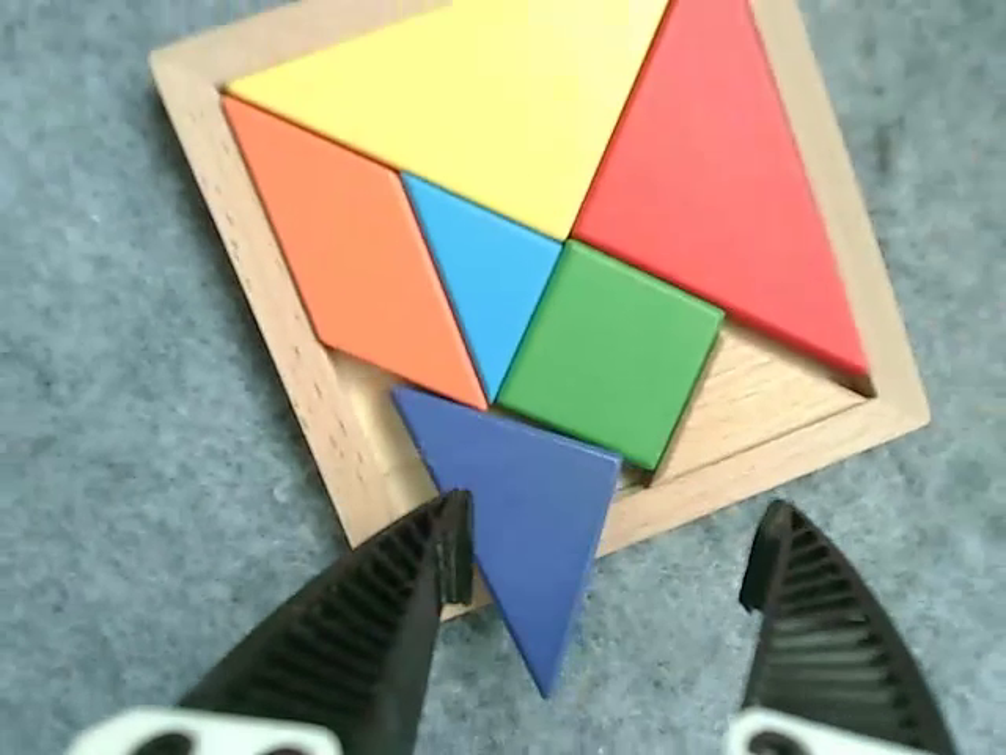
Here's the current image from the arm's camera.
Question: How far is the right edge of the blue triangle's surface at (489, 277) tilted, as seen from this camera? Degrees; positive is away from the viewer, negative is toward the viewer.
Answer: 4

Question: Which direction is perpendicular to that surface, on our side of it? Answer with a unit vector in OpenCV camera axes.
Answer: (0.10, 0.07, -0.99)

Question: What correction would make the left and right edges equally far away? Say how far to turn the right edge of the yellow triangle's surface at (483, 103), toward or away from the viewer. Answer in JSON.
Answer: {"turn": "toward", "degrees": 3}

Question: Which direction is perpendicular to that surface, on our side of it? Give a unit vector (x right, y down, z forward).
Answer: (0.08, 0.05, -1.00)

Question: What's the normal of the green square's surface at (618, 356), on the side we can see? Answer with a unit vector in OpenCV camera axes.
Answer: (0.08, 0.08, -0.99)

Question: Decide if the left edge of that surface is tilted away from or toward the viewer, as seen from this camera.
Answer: toward

